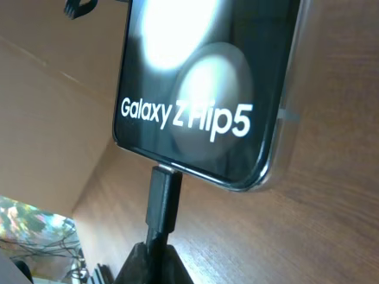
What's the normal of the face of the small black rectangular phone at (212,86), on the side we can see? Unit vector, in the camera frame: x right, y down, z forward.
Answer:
x=-0.68, y=-0.12, z=-0.73
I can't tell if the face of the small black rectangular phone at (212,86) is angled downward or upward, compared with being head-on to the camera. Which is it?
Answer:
Up
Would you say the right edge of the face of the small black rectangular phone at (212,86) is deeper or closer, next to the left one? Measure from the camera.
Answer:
Closer
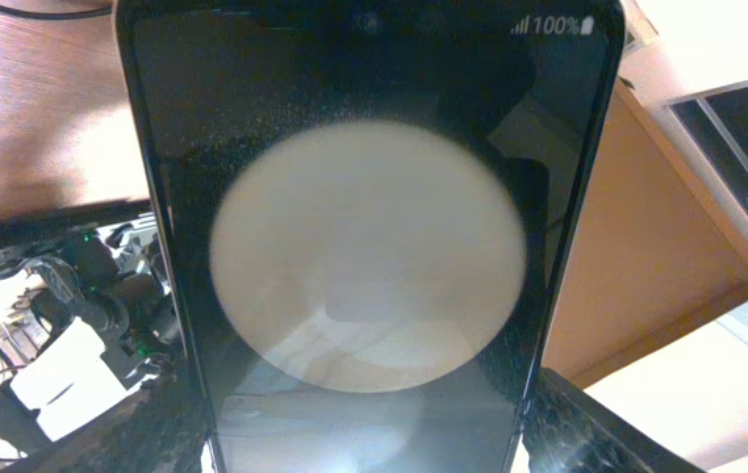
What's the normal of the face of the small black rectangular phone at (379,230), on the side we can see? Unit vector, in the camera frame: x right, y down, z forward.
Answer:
x=-0.01, y=0.41, z=-0.91
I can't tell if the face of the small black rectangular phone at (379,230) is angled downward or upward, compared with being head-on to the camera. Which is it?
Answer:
Down
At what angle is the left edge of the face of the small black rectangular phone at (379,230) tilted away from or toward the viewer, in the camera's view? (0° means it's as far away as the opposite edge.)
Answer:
0°
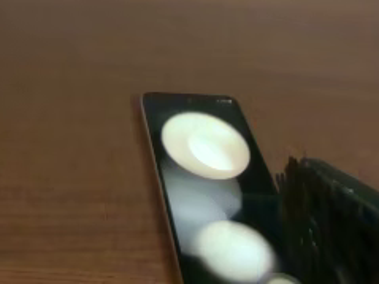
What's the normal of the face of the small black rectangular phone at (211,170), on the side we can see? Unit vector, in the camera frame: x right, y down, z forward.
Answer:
x=0.23, y=-0.68, z=-0.70
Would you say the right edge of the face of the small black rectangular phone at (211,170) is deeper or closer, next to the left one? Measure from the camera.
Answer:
Deeper
